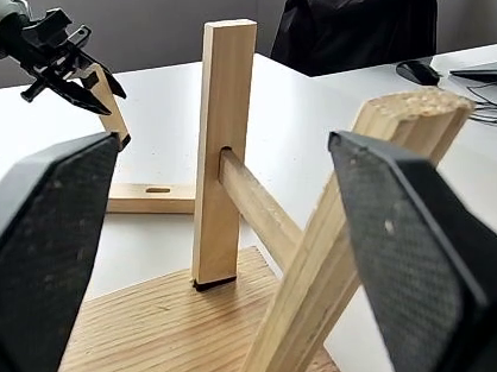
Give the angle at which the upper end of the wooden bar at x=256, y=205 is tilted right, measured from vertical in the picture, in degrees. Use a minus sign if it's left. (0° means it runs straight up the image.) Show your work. Ends: upper x=217, y=155; lower x=297, y=260
Result: -37
